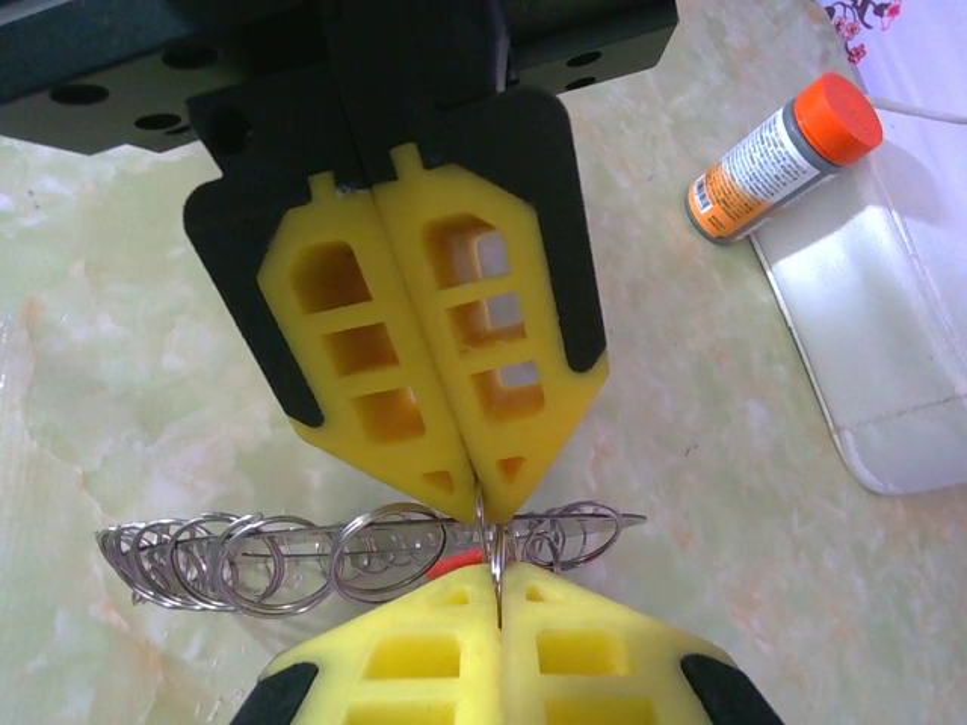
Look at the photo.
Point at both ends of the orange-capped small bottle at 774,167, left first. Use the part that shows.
696,227 and 865,97
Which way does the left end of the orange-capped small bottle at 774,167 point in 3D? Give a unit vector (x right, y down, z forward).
(-0.43, 0.37, 0.82)
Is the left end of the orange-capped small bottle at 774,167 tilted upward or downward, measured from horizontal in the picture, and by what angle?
Downward by 38 degrees.
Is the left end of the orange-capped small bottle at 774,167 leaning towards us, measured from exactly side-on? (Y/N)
N
